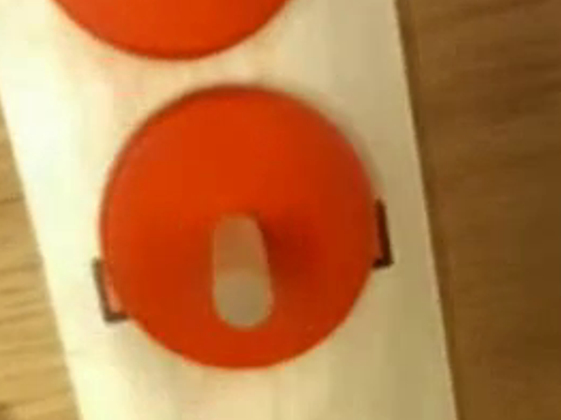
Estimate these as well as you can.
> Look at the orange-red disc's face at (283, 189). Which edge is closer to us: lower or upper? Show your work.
Normal (right, down, forward): [0.09, 0.20, -0.98]
Result: Upper
